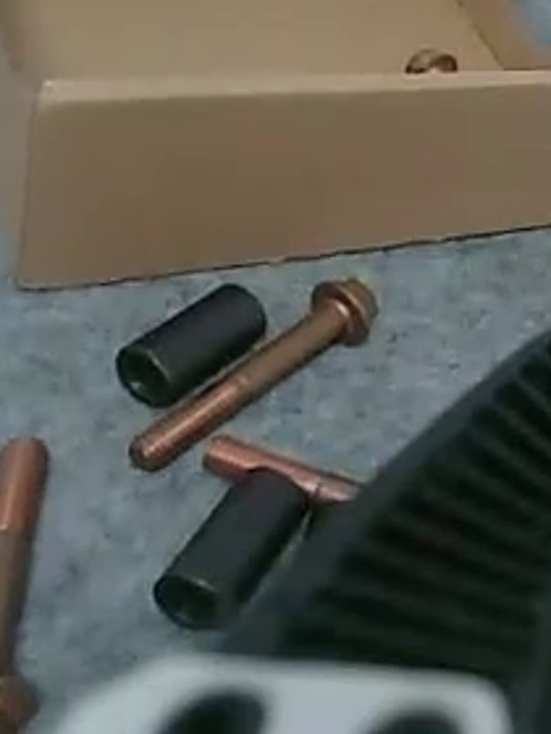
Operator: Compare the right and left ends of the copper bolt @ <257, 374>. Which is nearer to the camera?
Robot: The left end.
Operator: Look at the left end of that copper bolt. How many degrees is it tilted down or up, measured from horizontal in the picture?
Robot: Down by 36°.
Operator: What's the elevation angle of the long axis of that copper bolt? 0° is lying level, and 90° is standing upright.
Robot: 4°.
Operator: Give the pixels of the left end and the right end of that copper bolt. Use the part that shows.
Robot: <134, 464> and <370, 291>
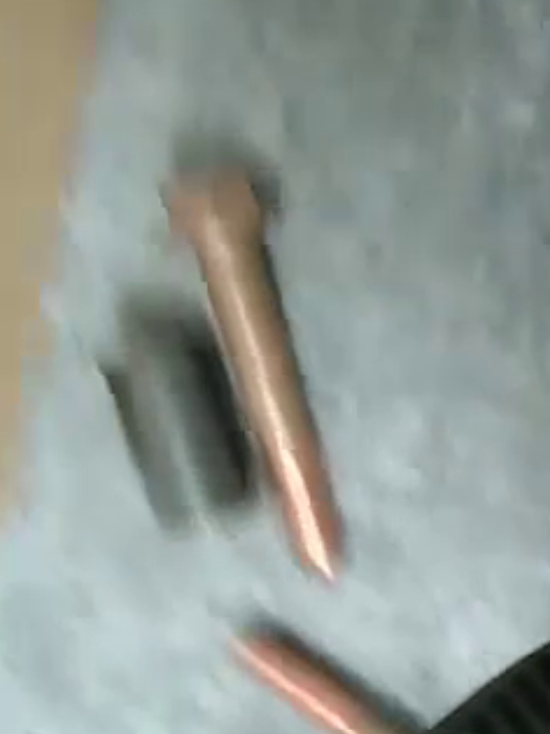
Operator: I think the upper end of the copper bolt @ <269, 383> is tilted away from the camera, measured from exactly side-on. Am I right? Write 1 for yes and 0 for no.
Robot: 0
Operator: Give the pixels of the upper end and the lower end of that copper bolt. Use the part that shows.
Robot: <203, 174> and <332, 579>
